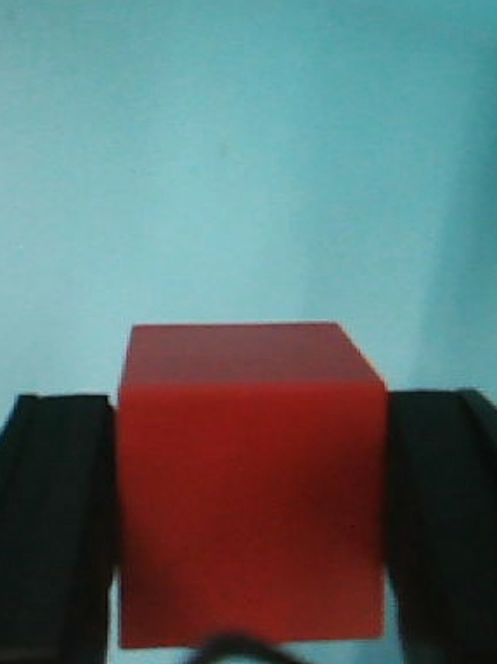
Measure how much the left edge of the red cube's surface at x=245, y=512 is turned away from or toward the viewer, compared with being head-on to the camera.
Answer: toward by 6°
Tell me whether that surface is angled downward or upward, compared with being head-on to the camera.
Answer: down
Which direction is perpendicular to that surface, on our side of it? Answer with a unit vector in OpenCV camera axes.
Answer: x=0.10, y=0.34, z=-0.93
